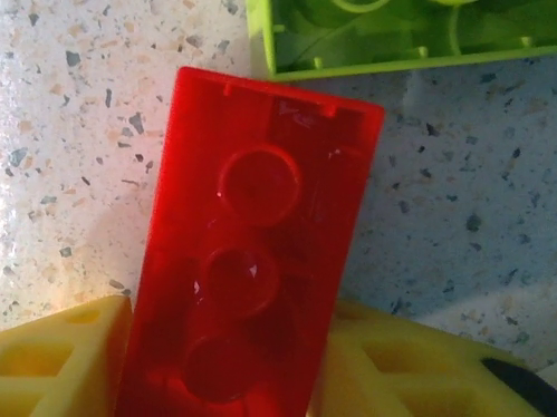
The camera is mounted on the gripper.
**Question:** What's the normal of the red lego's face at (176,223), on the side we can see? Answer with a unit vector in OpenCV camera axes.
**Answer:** x=0.09, y=0.25, z=-0.96

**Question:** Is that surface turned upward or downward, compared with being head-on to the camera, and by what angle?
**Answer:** Down by 16 deg.

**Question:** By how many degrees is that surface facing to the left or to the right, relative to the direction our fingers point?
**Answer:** Left by 3 deg.

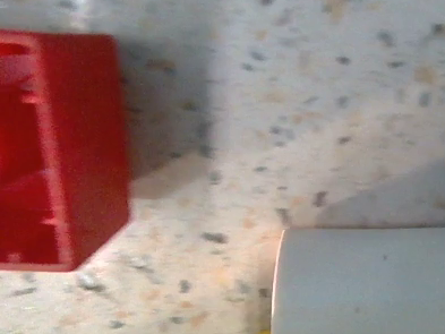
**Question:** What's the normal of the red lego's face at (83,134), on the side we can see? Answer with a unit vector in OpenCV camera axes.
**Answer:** x=0.97, y=0.03, z=-0.22

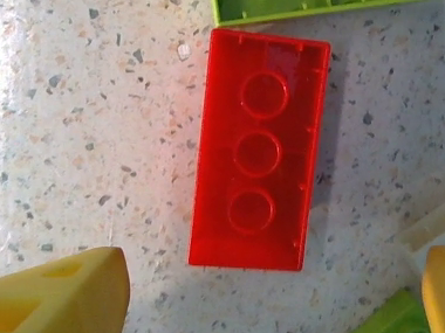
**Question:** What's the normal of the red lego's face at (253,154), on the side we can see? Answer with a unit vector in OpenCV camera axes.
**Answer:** x=0.03, y=0.22, z=-0.97

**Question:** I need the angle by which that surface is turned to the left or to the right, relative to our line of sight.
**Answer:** Right by 6 deg.

